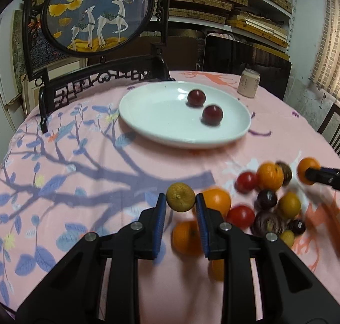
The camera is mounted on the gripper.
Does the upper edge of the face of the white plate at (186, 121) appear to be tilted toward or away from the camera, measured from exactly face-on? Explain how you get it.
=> Normal (right, down, forward): x=0.03, y=-0.66, z=-0.75
Result: Away.
